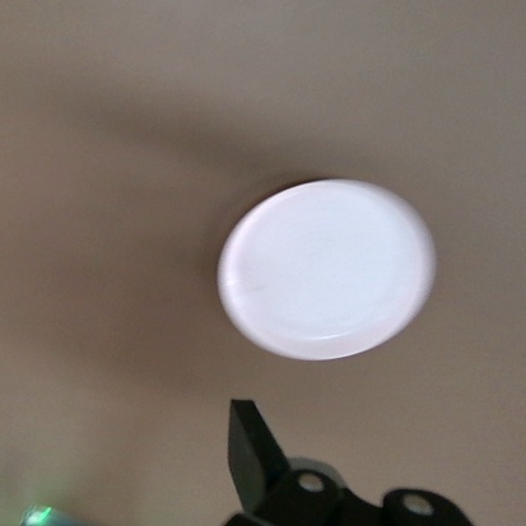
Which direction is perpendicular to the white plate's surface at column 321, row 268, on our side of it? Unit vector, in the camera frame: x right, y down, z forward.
[0.10, 0.41, -0.91]
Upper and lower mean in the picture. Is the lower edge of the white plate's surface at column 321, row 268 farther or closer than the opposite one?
Farther.
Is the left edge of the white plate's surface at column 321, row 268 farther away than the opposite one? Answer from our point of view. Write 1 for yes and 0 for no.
0
